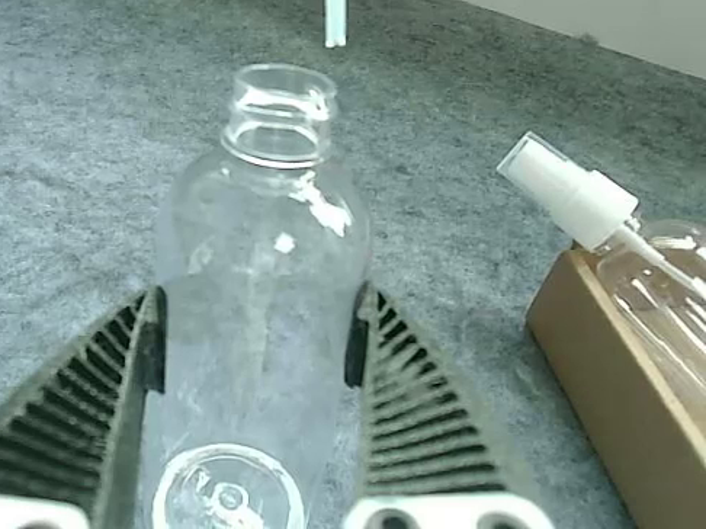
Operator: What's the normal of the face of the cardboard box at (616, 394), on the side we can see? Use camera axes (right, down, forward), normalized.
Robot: [-0.95, 0.06, -0.31]
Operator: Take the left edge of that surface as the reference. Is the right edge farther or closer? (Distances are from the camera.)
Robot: closer
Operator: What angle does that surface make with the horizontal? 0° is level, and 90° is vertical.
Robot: 90 deg
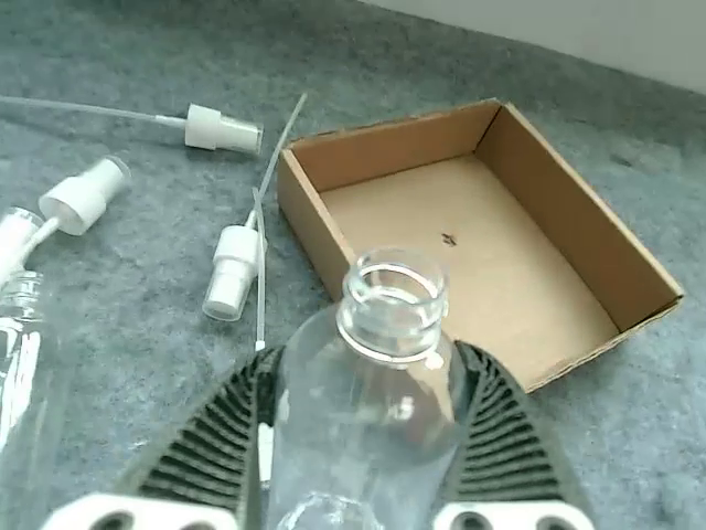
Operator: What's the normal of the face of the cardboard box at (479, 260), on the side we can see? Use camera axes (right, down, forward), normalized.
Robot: [0.21, -0.55, -0.81]
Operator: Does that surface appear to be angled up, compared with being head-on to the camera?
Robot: yes
